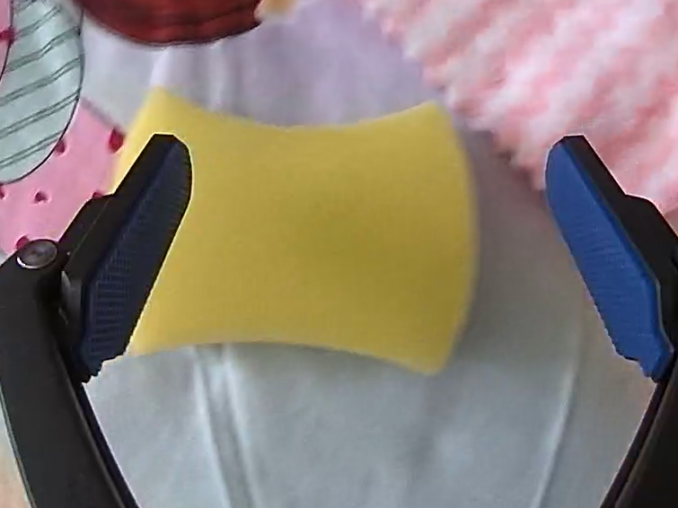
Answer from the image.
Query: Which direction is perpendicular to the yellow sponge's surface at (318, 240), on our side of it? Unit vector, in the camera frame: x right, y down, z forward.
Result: (0.03, 0.06, -1.00)
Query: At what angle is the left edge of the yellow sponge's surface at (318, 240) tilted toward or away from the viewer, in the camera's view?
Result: 0°.
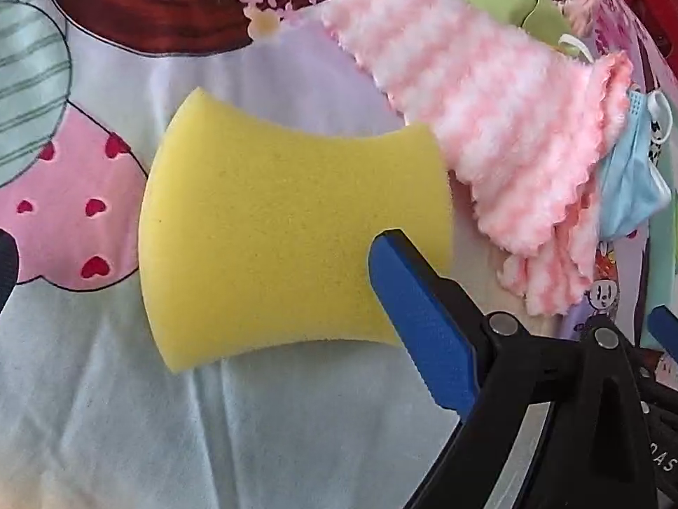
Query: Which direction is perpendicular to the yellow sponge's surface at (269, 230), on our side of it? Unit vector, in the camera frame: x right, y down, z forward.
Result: (0.48, 0.04, -0.87)
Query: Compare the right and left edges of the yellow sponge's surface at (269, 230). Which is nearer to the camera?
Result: The left edge.
